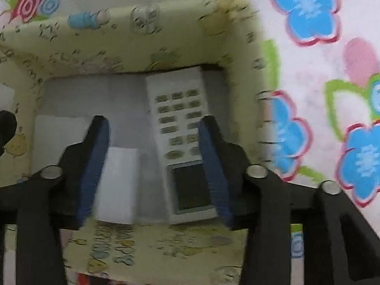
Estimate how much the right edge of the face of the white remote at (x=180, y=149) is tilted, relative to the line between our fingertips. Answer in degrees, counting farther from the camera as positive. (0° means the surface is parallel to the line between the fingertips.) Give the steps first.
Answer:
Normal (right, down, forward): [0.00, -0.01, -1.00]
Line between the fingertips: [0.99, -0.02, 0.15]
Result: -9
